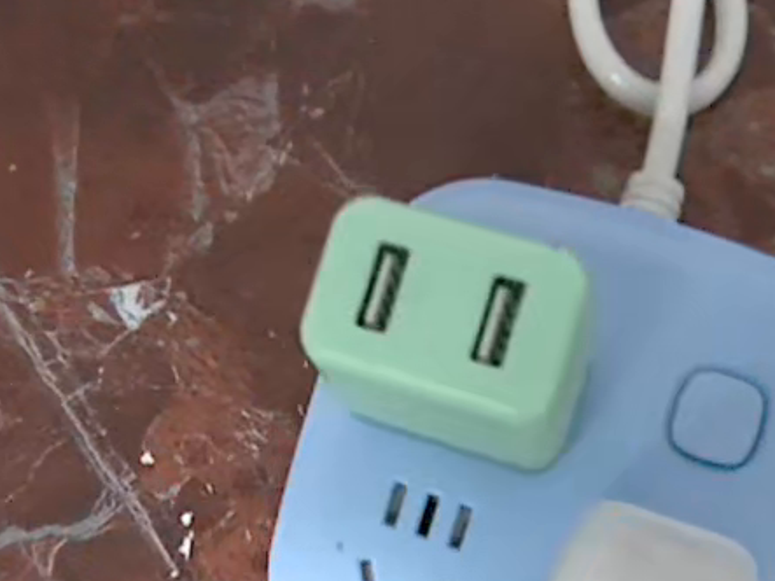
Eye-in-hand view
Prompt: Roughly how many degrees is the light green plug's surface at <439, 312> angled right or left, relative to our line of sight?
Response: 7° left

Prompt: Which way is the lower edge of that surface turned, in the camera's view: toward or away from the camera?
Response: toward

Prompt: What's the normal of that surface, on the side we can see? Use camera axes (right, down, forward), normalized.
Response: (-0.15, -0.29, -0.94)

